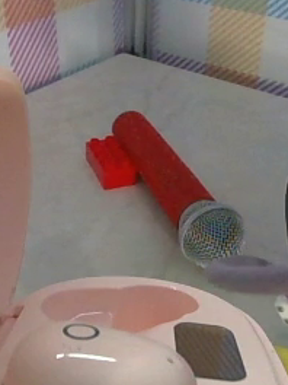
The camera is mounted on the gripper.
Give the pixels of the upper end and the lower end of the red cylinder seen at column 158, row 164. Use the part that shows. column 122, row 115 and column 195, row 213
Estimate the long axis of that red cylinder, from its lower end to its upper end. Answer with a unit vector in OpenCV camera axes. x=-0.34, y=-0.52, z=0.78
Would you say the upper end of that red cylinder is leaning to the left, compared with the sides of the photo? yes
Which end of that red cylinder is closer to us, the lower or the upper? lower
